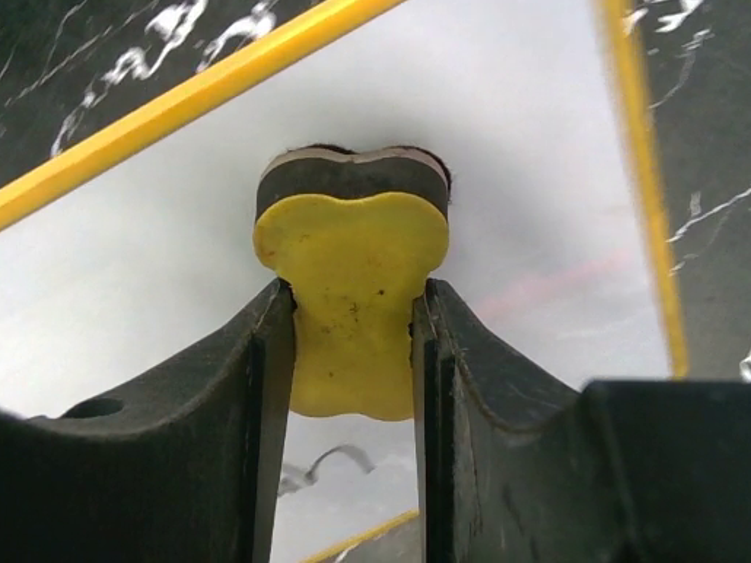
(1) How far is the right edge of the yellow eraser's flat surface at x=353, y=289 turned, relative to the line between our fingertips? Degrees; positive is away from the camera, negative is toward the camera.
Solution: -1
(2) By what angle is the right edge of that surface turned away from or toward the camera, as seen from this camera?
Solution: 3° toward
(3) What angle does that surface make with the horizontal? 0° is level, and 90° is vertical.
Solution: 40°
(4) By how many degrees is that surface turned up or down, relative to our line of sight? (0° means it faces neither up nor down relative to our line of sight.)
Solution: 38° down
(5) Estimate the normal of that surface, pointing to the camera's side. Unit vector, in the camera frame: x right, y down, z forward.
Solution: x=-0.01, y=0.61, z=-0.79
